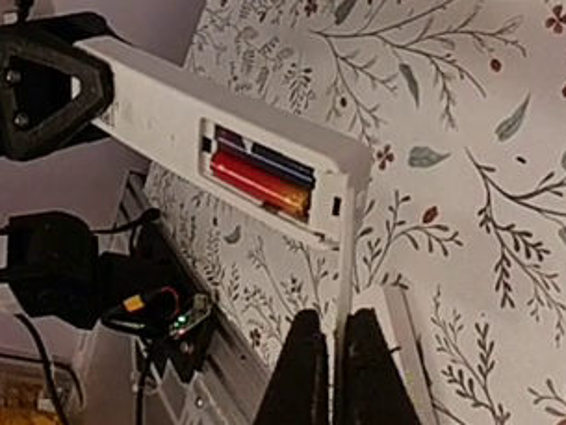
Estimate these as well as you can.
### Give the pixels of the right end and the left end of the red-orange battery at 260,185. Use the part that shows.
310,209 and 210,159

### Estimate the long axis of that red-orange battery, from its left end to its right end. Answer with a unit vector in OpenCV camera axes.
x=0.79, y=0.40, z=-0.47

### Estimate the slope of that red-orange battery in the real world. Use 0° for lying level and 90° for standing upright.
29°

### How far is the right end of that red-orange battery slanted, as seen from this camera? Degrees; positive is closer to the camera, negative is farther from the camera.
31

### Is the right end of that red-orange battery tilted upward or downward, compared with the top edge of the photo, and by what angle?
down by 27°

